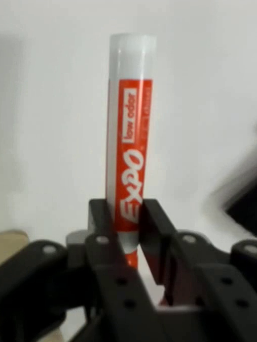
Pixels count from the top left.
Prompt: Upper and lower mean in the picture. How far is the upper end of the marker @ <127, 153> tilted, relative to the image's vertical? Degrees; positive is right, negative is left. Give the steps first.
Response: Ends: upper <132, 33>; lower <123, 266>
Result: 2

